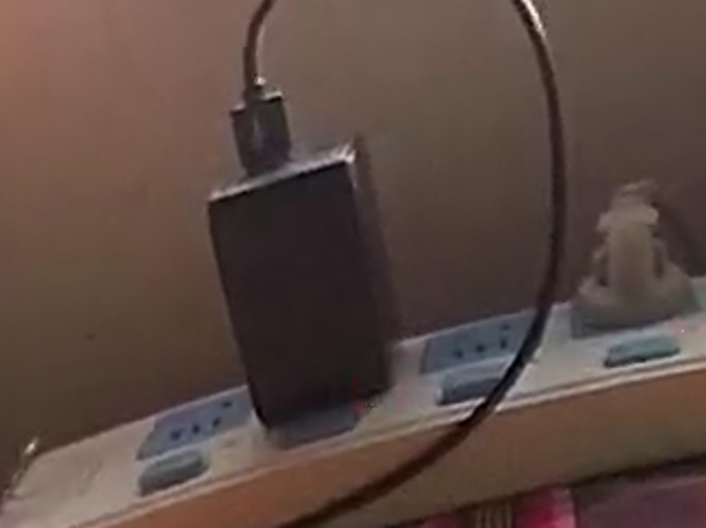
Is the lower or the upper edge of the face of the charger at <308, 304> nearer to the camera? upper
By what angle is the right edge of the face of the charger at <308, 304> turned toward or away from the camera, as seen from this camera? toward by 1 deg
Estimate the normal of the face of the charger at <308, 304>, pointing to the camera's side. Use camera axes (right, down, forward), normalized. (0.00, 0.27, -0.96)
